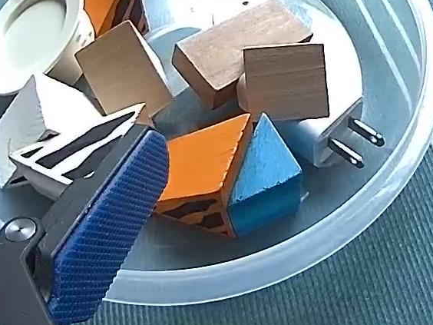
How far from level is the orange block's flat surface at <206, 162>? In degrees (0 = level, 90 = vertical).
40 degrees.
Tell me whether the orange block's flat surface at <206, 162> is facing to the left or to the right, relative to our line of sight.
To the left.
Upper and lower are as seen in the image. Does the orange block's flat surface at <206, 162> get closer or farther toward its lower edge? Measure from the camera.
Closer.
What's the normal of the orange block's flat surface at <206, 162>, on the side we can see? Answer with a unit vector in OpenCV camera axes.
x=-0.70, y=-0.51, z=-0.50
